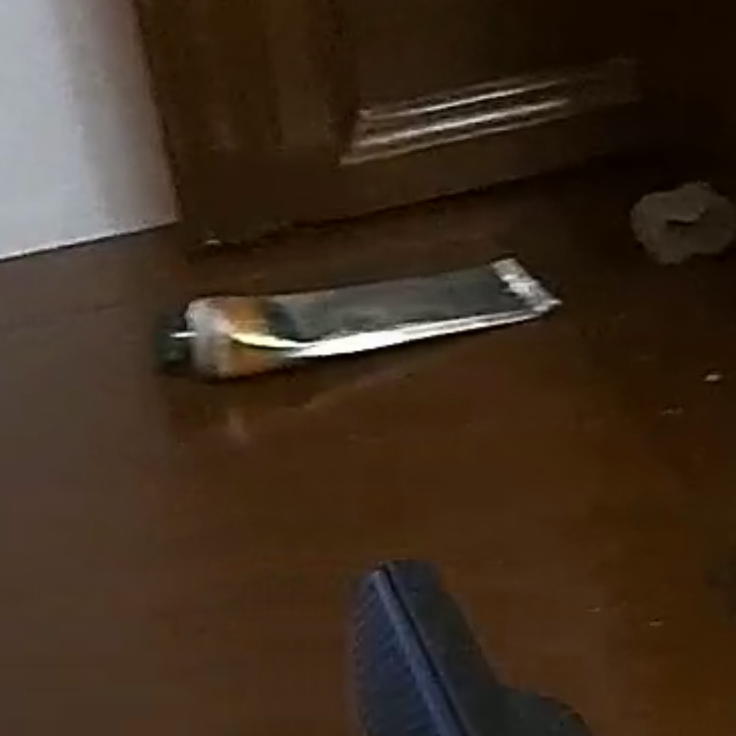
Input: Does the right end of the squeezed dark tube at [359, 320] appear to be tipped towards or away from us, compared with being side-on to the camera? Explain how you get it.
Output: Ends: right [555, 285]; left [161, 353]
Axis, left to right (right, down, forward): x=0.92, y=-0.17, z=0.34
Result: away from us
